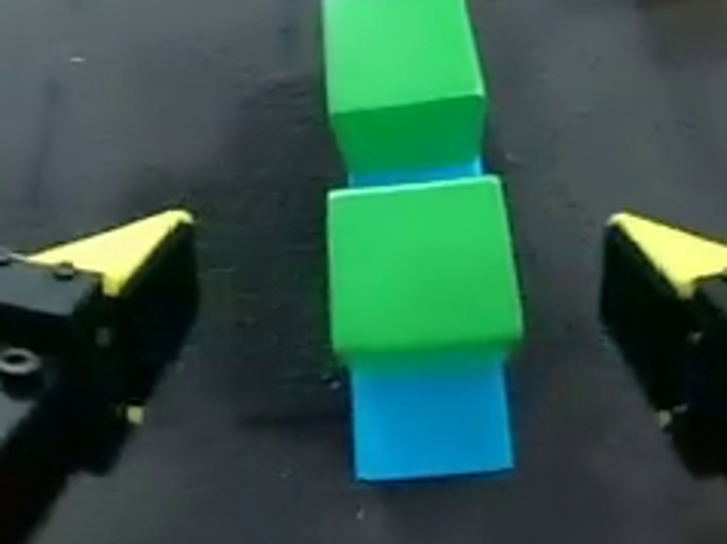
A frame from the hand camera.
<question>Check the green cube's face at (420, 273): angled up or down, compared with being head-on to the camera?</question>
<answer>Up.</answer>
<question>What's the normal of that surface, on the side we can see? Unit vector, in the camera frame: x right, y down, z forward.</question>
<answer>[-0.12, -0.21, -0.97]</answer>
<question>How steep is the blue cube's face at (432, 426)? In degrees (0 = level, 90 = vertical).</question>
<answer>7 deg.</answer>
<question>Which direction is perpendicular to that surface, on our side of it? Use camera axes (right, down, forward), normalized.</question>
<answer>[-0.09, -0.16, -0.98]</answer>
